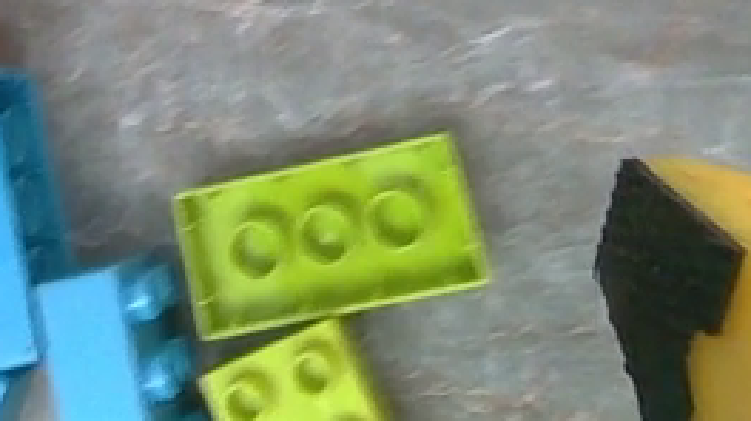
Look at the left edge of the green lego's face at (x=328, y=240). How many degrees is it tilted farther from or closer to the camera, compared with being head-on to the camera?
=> 8 deg farther.
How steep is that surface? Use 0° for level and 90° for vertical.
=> 3 deg.
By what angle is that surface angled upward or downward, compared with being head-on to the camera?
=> 4 deg down.
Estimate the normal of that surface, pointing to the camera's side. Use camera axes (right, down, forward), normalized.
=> [-0.11, 0.04, -0.99]
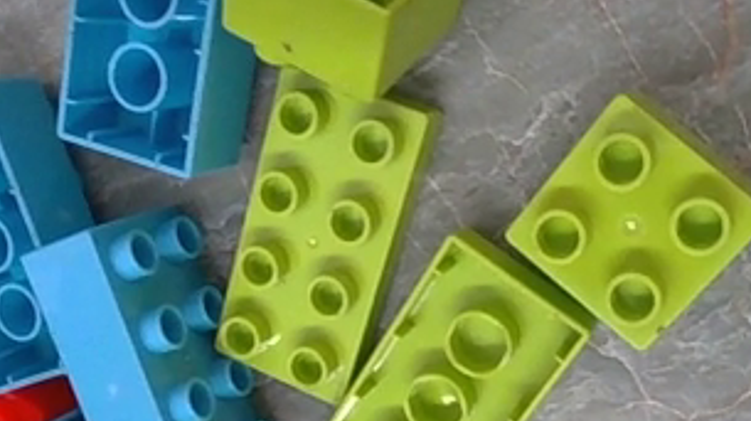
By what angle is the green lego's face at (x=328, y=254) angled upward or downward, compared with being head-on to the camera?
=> 12 deg down.
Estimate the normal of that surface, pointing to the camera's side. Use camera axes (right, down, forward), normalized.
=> [-0.36, 0.15, -0.92]
